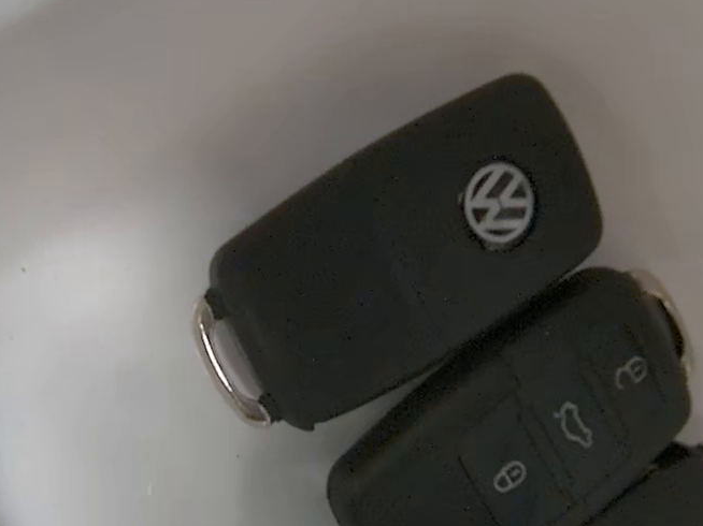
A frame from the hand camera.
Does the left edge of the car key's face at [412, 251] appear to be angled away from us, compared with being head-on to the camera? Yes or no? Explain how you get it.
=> Normal (right, down, forward): [0.27, -0.03, -0.96]
Result: no
